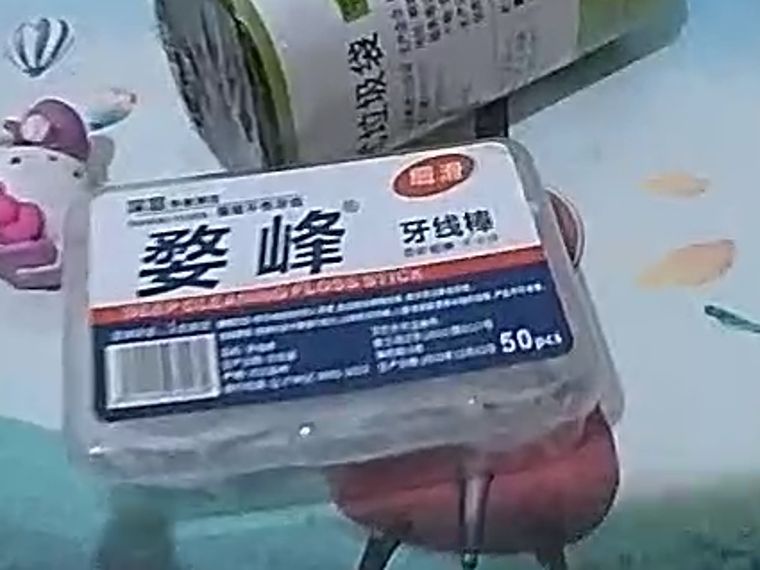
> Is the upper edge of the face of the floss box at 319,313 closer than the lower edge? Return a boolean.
false
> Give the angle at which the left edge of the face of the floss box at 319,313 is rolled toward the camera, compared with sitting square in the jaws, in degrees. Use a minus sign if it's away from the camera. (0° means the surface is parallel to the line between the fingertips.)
-1
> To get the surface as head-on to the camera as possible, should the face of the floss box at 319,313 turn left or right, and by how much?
turn it 3 degrees right
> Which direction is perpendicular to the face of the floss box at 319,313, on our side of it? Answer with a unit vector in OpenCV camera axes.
[0.00, -0.56, -0.83]
